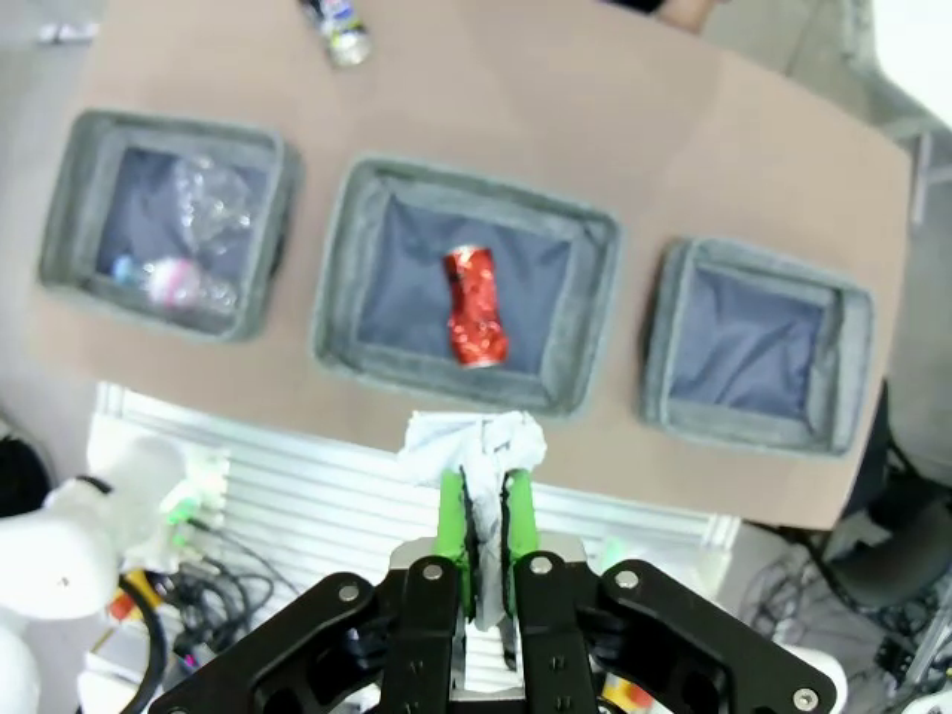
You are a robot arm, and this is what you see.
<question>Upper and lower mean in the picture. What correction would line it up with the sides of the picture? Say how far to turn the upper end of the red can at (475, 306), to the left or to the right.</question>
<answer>Turn it 6 deg right.</answer>
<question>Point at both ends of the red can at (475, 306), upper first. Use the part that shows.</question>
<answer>(469, 245) and (481, 367)</answer>
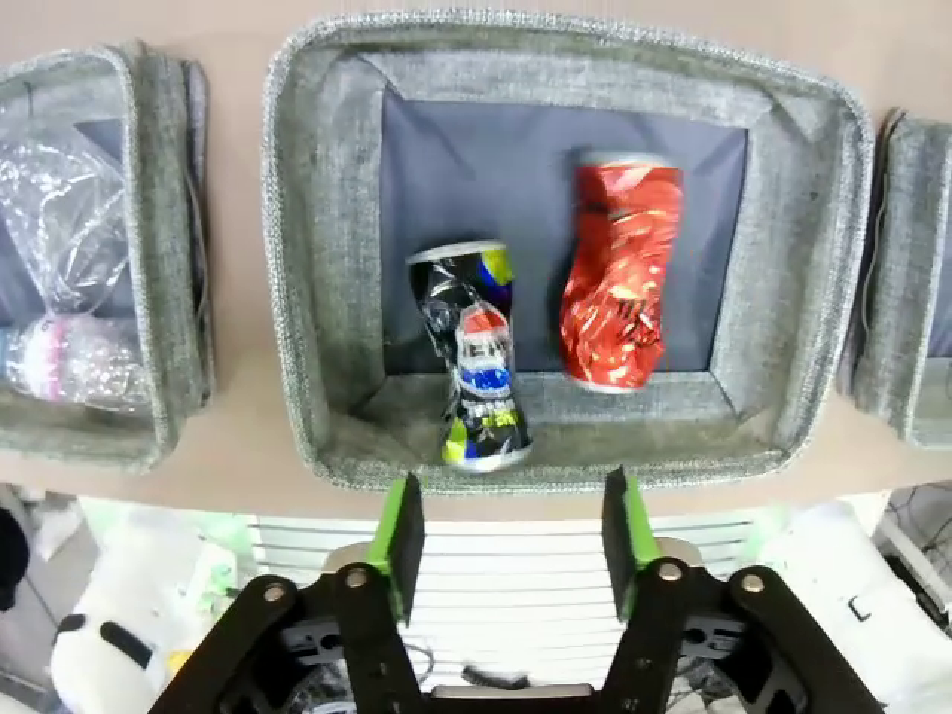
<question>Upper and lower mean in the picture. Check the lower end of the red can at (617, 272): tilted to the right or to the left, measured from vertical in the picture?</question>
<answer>Left.</answer>
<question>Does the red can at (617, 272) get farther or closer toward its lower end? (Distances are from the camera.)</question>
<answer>Farther.</answer>
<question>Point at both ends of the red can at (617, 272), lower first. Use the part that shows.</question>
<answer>(598, 391) and (633, 153)</answer>
